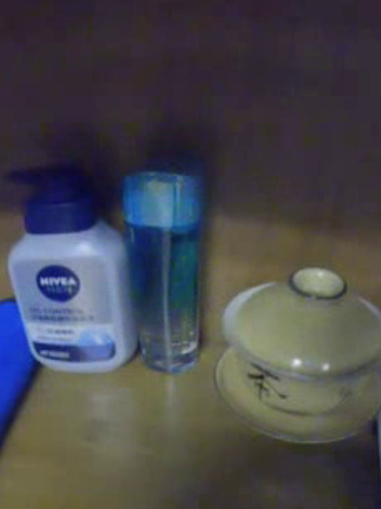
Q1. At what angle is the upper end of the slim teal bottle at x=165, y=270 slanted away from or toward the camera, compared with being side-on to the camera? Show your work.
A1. Ends: upper x=163, y=170; lower x=170, y=372
Axis, lower to upper (right, down, forward): [-0.01, -0.89, -0.45]
Result: toward the camera by 30°

